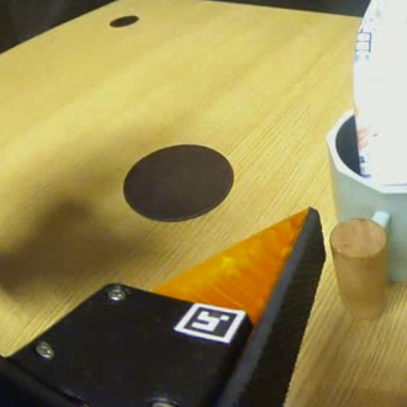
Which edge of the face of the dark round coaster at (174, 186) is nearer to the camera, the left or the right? the right edge
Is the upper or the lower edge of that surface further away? the upper edge
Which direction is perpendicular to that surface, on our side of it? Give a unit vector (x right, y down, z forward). [-0.26, -0.61, -0.75]
